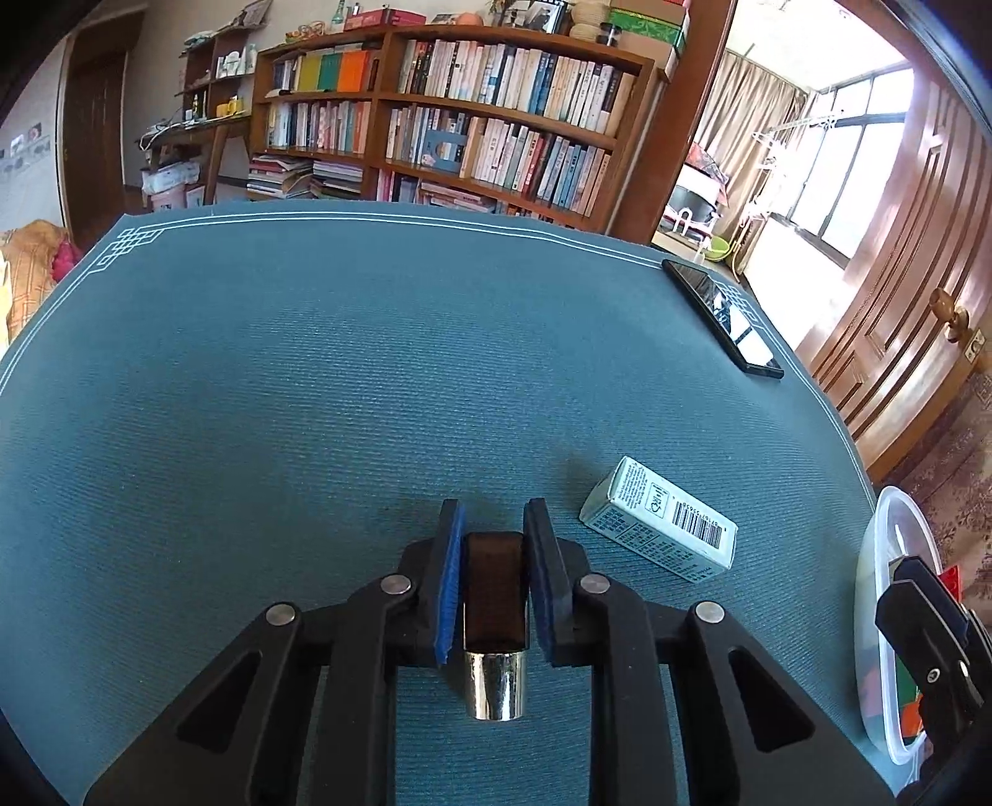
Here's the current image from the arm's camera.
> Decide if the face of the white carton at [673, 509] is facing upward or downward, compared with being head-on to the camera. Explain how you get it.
Normal (right, down, forward): [0.24, -0.62, -0.75]
Result: up
